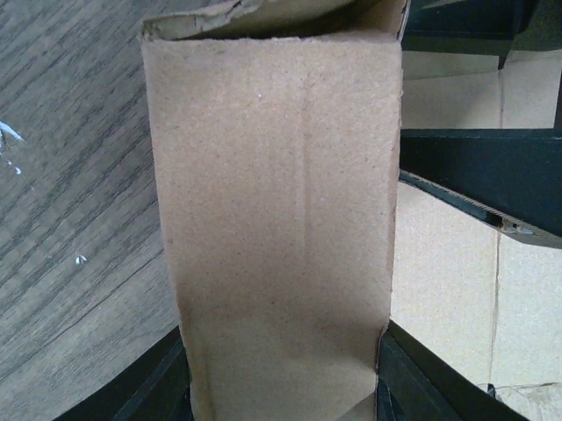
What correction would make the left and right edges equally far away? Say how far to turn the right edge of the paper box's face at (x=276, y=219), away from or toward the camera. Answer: turn it toward the camera by 3°
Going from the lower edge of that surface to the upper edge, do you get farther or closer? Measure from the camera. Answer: closer
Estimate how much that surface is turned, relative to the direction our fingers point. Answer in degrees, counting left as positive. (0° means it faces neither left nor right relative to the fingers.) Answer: -5
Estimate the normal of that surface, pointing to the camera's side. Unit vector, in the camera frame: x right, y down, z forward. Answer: (0.07, 0.20, -0.98)
